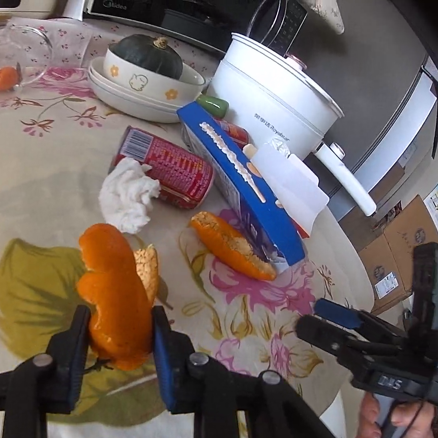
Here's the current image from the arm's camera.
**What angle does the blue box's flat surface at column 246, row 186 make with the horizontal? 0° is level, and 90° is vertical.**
43°

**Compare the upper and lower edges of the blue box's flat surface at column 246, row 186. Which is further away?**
Upper

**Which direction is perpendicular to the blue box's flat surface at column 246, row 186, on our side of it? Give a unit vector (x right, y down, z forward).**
(-0.04, -0.36, -0.93)

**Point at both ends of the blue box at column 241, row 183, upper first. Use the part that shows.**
column 182, row 106 and column 288, row 268

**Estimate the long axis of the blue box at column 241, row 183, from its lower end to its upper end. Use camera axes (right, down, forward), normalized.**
(-0.47, -0.84, 0.27)

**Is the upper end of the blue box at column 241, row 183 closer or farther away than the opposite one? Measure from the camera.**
Farther away

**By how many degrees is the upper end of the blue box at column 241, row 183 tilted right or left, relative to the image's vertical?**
33° left

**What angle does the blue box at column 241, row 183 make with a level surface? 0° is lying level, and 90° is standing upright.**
5°

